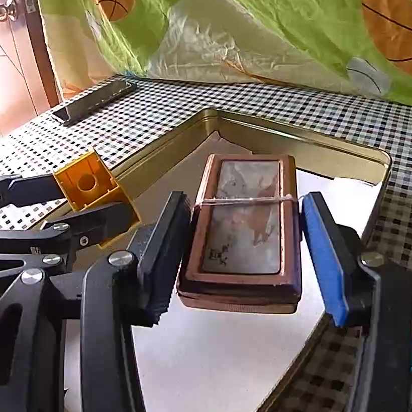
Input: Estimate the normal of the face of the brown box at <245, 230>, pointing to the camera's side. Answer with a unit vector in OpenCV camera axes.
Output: (-0.14, -0.65, -0.75)
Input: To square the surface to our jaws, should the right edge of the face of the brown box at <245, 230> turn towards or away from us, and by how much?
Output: Turn it away from us by 4°.
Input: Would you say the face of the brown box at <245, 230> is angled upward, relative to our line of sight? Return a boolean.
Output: True
